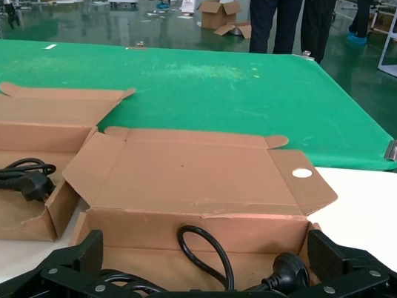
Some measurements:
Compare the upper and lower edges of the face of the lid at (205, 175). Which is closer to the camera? The lower edge.
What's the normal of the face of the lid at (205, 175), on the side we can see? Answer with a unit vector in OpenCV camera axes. [0.05, -0.89, -0.46]
